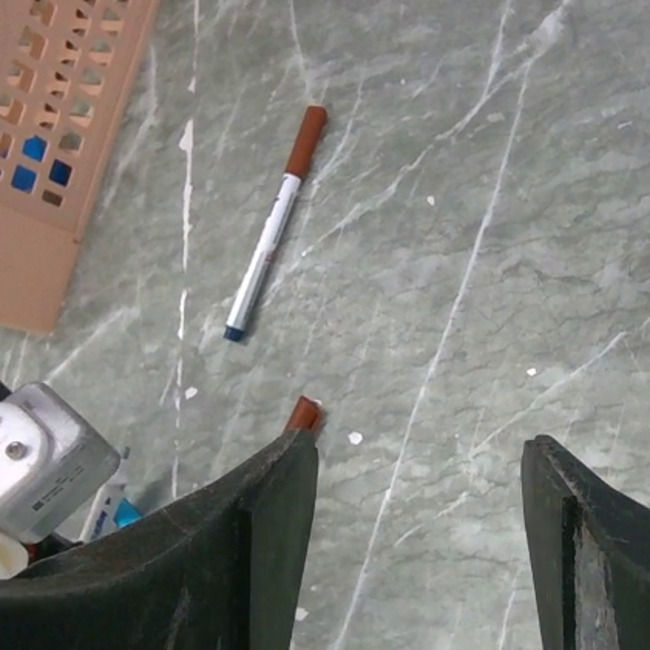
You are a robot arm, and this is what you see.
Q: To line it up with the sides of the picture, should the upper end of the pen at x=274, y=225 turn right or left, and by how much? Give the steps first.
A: Ends: upper x=321, y=106; lower x=229, y=340
Result: turn it left by 21°
